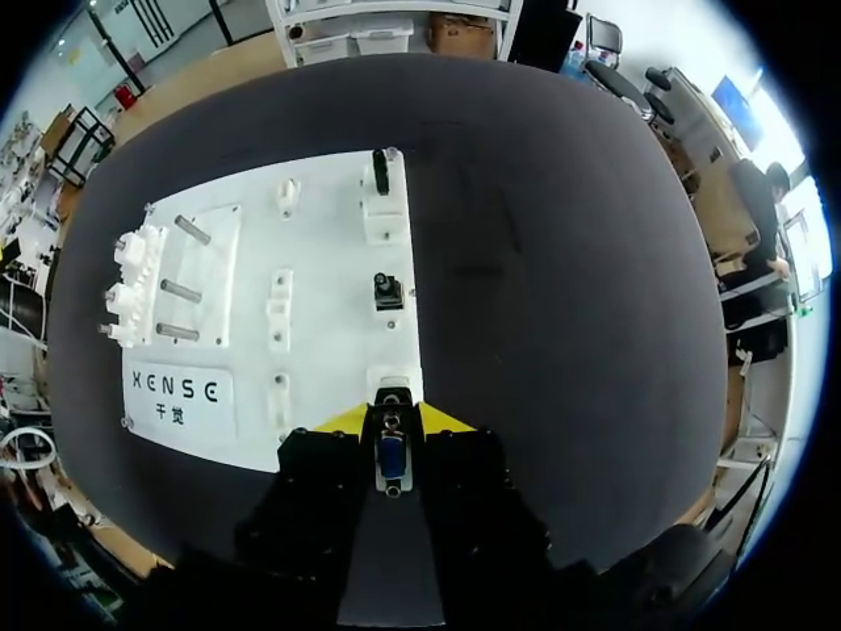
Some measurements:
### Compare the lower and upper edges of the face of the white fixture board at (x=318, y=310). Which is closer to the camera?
Lower

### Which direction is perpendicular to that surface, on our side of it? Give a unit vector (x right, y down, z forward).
[0.08, -0.17, -0.98]

